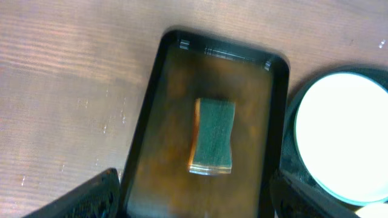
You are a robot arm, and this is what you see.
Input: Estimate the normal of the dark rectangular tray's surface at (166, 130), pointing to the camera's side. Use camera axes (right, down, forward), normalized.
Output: (0.11, -0.22, -0.97)
